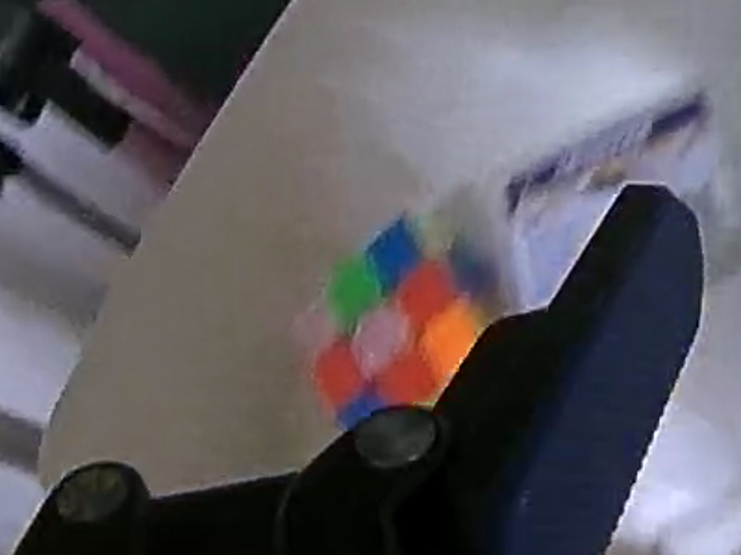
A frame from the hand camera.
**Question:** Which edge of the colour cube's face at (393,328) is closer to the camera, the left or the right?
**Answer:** Right

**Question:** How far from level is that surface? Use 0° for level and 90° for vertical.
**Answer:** 1 degree

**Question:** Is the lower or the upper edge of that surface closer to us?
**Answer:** Lower

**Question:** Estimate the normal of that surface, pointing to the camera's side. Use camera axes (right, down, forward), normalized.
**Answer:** x=-0.61, y=-0.34, z=-0.72

